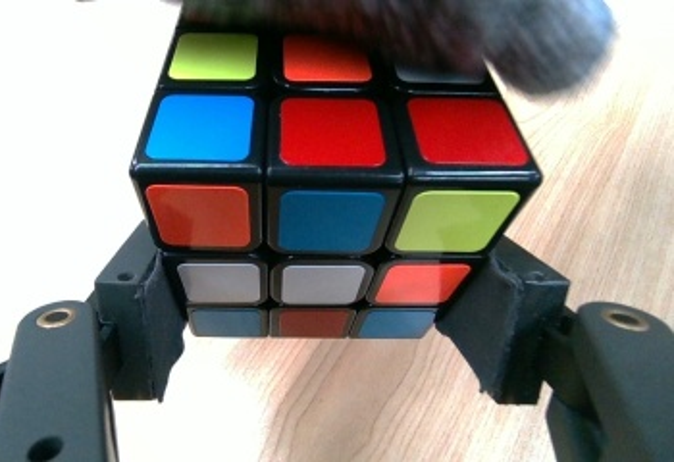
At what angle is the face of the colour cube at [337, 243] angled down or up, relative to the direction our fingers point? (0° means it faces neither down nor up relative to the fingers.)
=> 32 degrees down
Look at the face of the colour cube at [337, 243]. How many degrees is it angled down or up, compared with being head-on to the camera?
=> 53 degrees down
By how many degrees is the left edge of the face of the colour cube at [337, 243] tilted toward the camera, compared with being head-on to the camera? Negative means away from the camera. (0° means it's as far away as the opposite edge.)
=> 8
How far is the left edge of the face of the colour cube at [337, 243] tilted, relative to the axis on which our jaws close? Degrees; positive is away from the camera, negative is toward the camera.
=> 1
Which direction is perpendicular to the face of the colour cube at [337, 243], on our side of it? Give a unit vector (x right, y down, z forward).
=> x=0.09, y=0.77, z=-0.63
